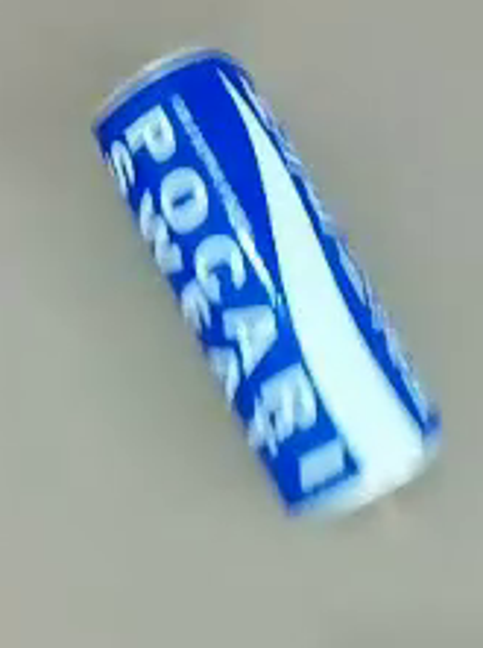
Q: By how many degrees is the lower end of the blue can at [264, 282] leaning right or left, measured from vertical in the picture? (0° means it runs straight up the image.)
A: Right by 29 deg
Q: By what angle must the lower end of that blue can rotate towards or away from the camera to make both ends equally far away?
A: Turn it away from the camera by 7 deg
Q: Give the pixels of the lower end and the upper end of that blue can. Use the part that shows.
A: [380, 496] and [146, 69]
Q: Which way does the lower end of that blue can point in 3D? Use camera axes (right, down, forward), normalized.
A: (0.48, 0.87, -0.09)
